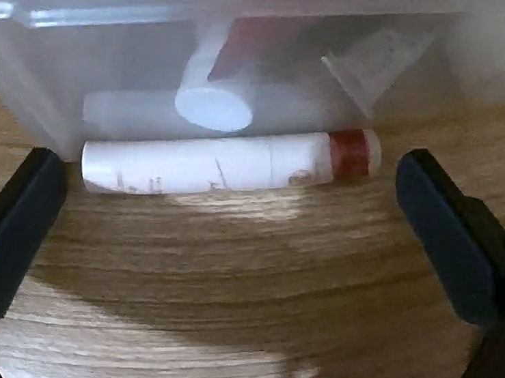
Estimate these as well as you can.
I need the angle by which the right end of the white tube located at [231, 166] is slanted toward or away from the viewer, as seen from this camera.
away by 5 degrees
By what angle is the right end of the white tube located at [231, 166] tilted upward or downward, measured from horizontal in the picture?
up by 5 degrees
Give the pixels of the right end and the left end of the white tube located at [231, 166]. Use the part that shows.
[380, 148] and [81, 172]
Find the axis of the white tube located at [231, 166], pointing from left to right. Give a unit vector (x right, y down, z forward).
x=0.99, y=-0.09, z=0.12
